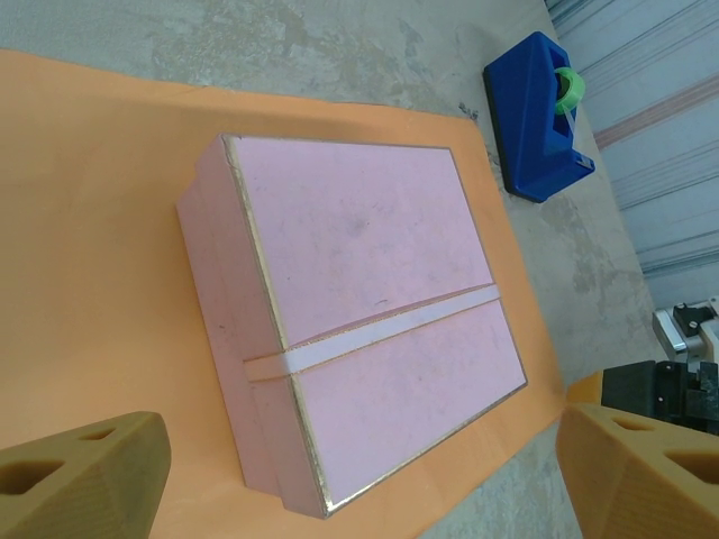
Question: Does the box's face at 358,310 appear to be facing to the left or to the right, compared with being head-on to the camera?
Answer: Right

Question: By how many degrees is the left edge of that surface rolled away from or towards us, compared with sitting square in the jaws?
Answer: 38 degrees towards

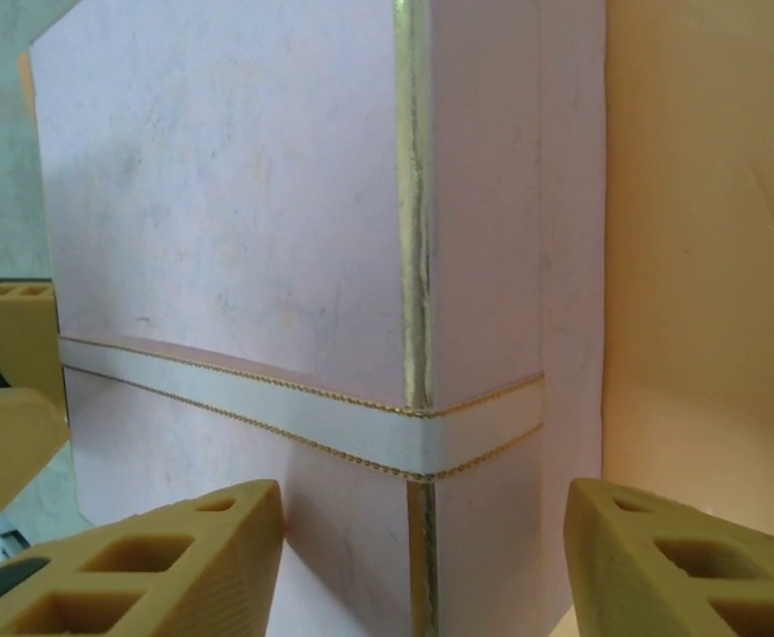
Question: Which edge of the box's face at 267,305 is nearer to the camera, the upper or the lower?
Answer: Upper

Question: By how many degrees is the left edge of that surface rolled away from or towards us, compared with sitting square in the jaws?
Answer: 39 degrees away

